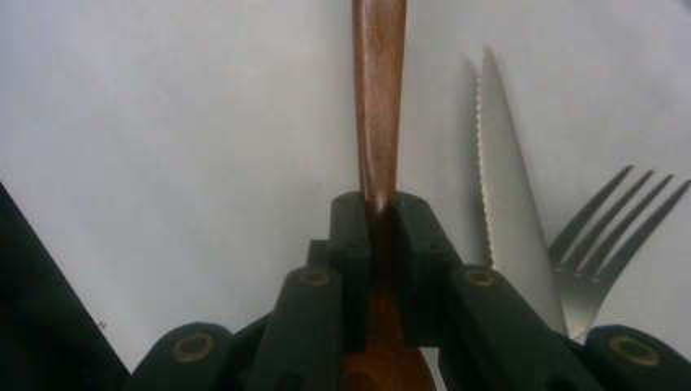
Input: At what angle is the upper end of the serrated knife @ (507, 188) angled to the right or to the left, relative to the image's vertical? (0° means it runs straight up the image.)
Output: 11 degrees to the left
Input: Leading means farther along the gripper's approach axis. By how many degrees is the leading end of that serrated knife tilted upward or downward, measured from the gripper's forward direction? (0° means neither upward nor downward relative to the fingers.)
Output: 69 degrees upward
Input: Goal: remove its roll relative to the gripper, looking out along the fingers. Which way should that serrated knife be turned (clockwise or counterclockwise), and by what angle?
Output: turn it 11 degrees clockwise
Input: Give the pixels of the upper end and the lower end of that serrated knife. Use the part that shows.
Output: (479, 49) and (536, 334)
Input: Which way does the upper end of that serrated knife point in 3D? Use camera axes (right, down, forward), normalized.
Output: x=-0.18, y=-0.98, z=0.05
